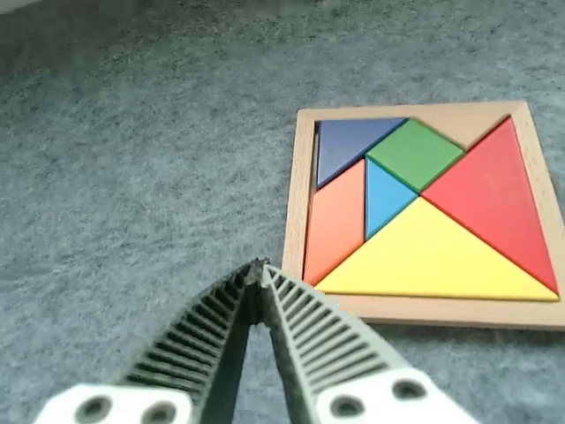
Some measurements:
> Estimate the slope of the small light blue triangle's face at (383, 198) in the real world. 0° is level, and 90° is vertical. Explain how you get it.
Normal (right, down, forward): (-0.18, -0.53, -0.83)
Up: (-0.15, -0.53, -0.83)
Result: 2 degrees
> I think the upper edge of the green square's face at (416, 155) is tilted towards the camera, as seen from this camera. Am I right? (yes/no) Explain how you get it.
Normal (right, down, forward): (-0.17, -0.56, -0.81)
Result: No
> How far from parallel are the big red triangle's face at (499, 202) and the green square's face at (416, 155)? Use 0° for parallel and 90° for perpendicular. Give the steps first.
Normal (right, down, forward): (-0.14, -0.53, -0.84)
Other normal: (-0.17, -0.56, -0.81)
Result: 3 degrees
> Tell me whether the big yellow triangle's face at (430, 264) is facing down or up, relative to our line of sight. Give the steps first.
Normal (right, down, forward): (-0.17, -0.53, -0.83)
Result: Up
